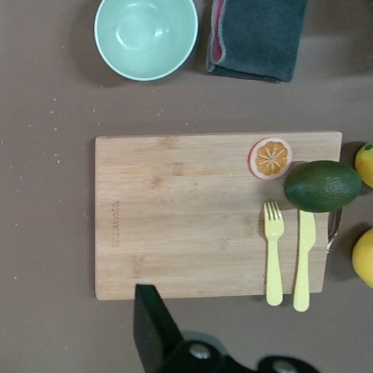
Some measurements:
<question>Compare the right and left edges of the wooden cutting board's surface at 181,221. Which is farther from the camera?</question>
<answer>Right.</answer>
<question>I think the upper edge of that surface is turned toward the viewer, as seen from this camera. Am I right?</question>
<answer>Yes.</answer>
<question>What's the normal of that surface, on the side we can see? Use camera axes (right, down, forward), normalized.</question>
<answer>x=0.32, y=0.30, z=-0.90</answer>
